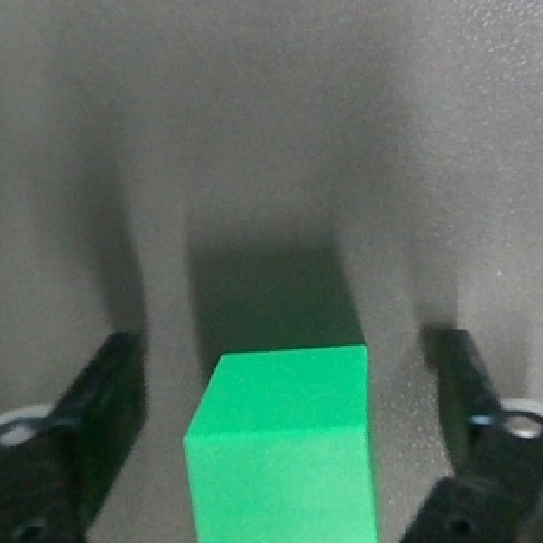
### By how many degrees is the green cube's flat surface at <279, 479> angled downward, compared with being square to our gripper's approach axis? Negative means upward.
1

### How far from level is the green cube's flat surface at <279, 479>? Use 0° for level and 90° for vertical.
2°

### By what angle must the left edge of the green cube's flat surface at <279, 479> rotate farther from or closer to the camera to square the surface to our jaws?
turn it closer to the camera by 2°

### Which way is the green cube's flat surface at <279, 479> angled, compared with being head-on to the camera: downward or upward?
down

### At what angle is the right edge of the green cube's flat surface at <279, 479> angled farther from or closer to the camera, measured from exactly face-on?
closer by 8°

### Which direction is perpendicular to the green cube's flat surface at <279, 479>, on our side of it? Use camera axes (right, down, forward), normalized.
x=-0.13, y=0.29, z=-0.95

